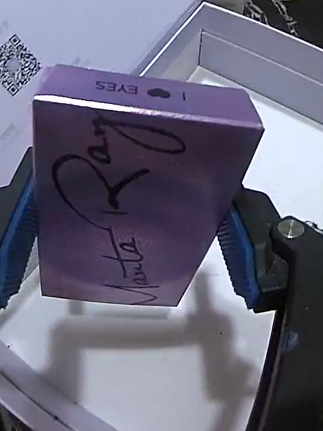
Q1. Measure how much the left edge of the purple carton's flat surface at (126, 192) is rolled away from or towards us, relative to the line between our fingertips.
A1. Away from us by 2°.

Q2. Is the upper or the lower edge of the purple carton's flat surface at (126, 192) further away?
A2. The lower edge.

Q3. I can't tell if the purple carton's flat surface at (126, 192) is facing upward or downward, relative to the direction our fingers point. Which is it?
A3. Downward.

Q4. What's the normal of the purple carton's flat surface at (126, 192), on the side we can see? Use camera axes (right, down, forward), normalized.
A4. (0.05, 0.75, -0.66)

